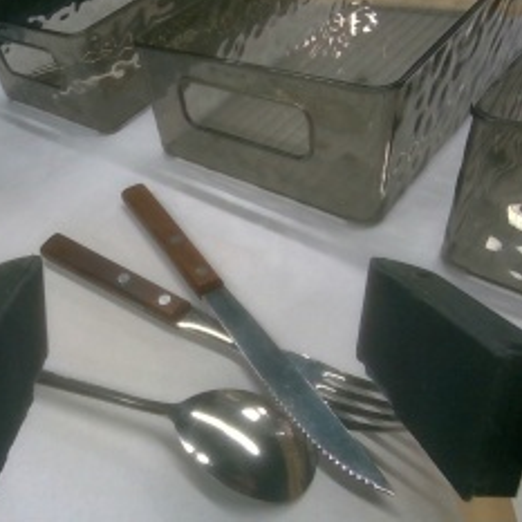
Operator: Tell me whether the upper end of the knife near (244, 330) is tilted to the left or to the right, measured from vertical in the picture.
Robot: Left.
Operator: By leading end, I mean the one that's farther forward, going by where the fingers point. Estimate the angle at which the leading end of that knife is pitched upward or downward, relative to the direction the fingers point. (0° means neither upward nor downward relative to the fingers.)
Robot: 23° up.
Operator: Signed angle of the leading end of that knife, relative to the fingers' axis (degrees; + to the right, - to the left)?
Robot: -27
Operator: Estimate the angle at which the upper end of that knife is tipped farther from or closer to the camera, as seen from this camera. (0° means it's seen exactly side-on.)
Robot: 35° farther.
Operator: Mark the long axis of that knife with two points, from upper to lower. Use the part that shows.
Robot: (131, 185) and (379, 502)
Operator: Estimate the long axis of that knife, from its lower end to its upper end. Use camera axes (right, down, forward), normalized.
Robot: [-0.56, -0.60, 0.57]
